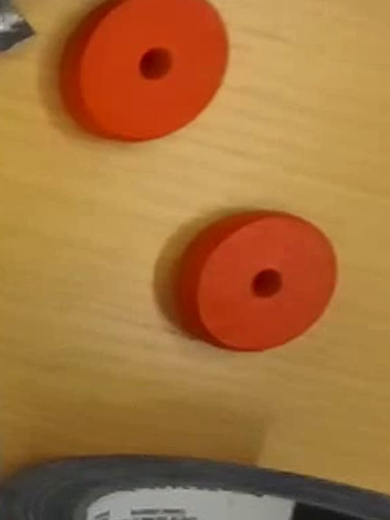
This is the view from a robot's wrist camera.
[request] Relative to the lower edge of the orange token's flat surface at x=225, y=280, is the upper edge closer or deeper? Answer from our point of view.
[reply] Closer
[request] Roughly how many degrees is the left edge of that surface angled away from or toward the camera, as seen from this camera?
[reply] 32 degrees toward
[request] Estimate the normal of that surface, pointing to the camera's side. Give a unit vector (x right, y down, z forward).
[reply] (0.50, 0.17, -0.85)
